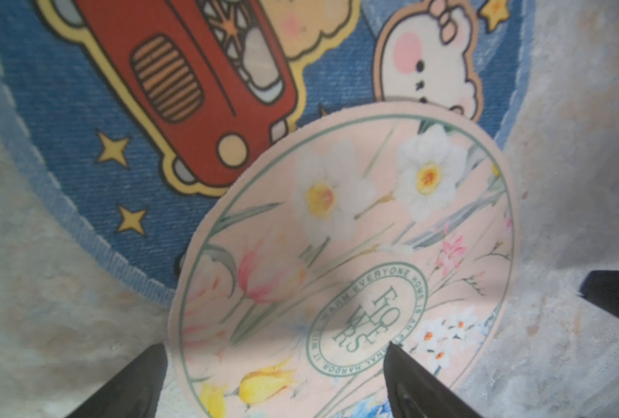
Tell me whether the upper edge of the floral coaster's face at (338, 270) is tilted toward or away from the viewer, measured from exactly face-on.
toward

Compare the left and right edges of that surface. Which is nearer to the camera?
left

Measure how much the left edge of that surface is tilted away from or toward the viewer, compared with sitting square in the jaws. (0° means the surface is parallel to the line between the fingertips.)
toward by 13°

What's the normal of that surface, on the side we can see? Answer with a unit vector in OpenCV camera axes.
(0.34, 0.29, -0.89)

